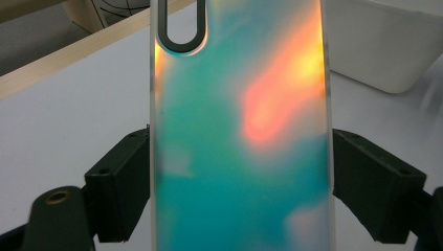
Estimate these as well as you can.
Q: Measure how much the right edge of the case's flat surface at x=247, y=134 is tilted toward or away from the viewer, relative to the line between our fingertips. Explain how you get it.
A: Normal (right, down, forward): x=0.06, y=0.04, z=-1.00
Line between the fingertips: x=1.00, y=0.00, z=0.00
Result: Away by 3°.
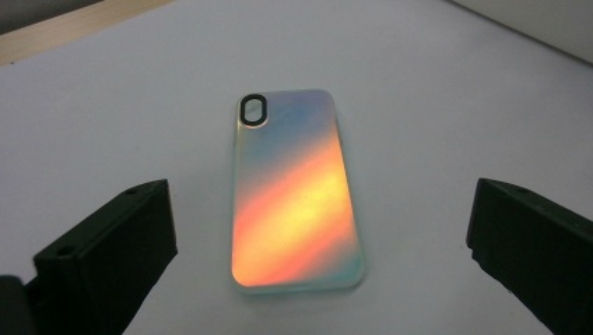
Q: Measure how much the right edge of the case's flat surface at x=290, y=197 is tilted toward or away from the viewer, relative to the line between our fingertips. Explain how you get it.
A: Normal (right, down, forward): x=0.03, y=-0.56, z=-0.83
Line between the fingertips: x=1.00, y=0.00, z=0.00
Result: Away by 1°.
